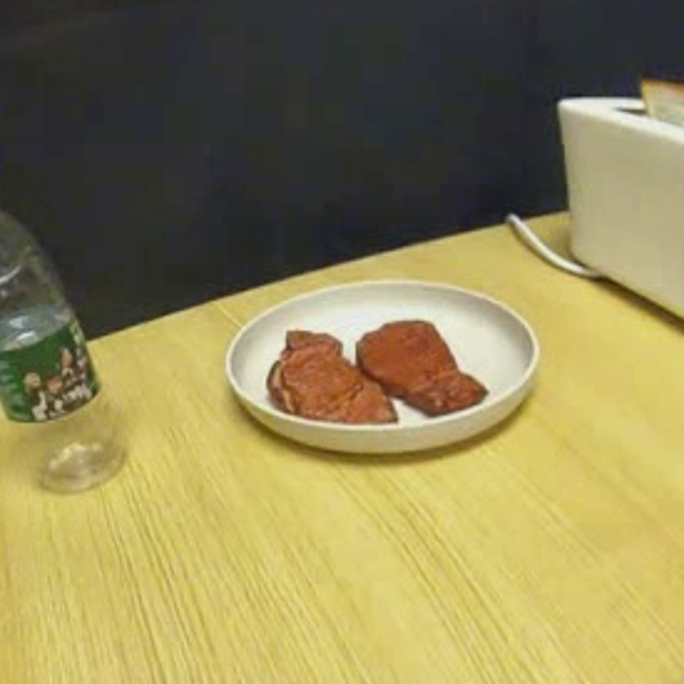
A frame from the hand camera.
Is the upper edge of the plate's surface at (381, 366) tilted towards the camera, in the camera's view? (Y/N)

N

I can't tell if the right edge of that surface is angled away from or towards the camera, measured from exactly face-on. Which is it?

Towards.

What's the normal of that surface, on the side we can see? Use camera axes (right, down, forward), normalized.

(-0.15, -0.86, -0.50)

